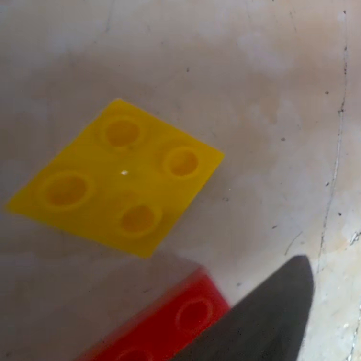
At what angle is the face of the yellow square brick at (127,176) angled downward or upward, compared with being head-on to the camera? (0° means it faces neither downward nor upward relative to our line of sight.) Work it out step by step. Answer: Normal (right, down, forward): x=0.01, y=-0.08, z=-1.00
Result: 6 deg upward
